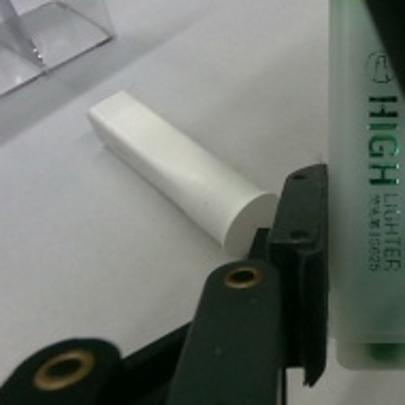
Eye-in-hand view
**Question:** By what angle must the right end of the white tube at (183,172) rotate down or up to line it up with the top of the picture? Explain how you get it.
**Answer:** Ends: right (262,234); left (96,103)
Result: turn it 38 degrees up

